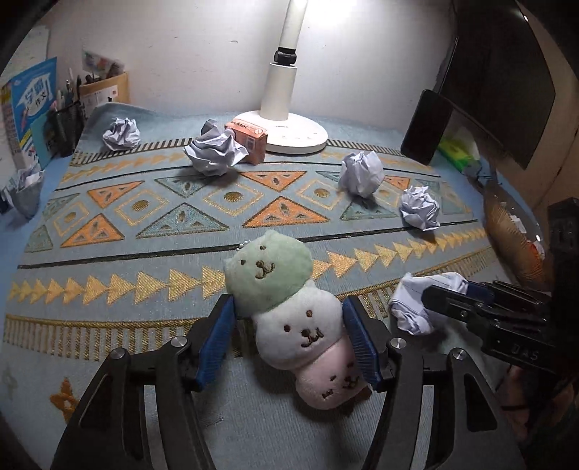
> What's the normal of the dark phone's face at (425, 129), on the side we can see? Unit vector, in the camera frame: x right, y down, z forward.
x=-0.21, y=0.63, z=-0.75
